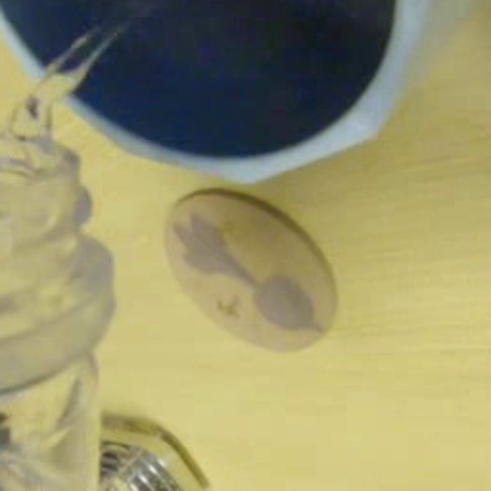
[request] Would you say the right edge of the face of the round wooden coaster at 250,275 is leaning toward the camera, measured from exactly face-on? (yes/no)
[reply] yes
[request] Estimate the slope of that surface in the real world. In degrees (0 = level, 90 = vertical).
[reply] 3°
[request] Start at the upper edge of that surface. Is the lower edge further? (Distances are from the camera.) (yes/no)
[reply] yes
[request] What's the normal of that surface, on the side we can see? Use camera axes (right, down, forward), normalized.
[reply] [-0.53, 0.46, -0.71]
